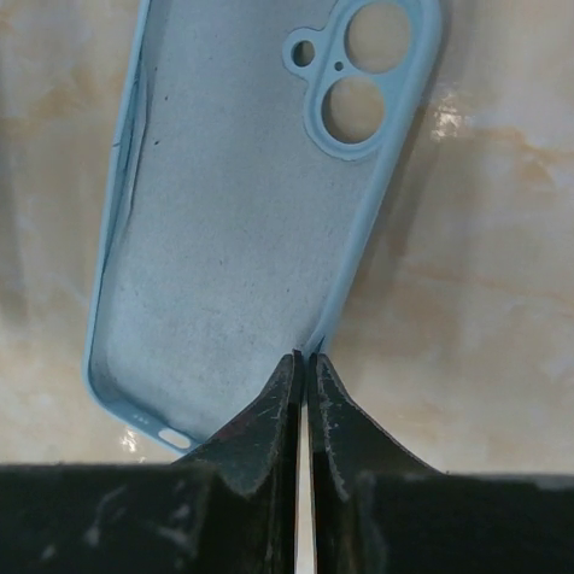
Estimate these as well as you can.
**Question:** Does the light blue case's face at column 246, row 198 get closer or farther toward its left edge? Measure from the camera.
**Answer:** farther

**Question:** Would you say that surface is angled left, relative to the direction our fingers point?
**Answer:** yep

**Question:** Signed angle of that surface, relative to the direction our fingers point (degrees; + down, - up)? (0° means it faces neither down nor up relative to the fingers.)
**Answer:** -33

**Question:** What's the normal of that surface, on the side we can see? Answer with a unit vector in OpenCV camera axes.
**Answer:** (-0.39, 0.26, -0.88)

